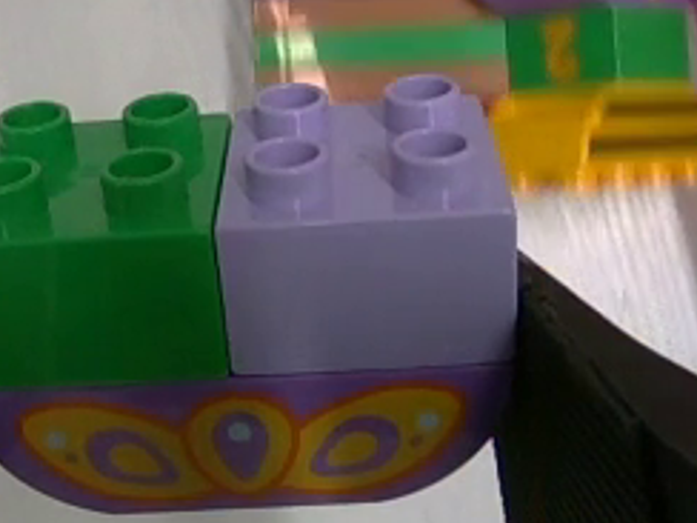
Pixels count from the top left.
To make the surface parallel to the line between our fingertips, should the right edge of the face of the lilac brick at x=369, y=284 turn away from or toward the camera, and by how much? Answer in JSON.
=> {"turn": "none", "degrees": 0}
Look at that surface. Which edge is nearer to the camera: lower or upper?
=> Upper
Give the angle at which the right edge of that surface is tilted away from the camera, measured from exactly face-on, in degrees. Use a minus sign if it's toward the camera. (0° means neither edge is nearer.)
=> 4
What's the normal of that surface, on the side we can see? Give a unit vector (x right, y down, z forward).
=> (0.05, 0.42, -0.90)
